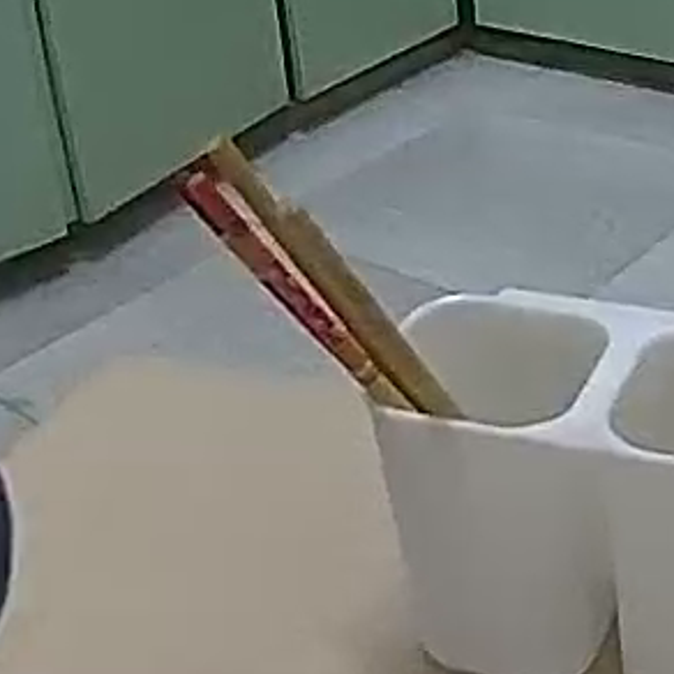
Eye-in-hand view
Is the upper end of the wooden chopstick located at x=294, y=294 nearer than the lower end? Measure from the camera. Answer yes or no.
yes

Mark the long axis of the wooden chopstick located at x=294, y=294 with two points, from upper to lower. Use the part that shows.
x=184, y=173 and x=406, y=412

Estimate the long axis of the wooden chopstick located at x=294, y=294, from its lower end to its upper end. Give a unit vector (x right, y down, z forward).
x=-0.58, y=-0.62, z=-0.54

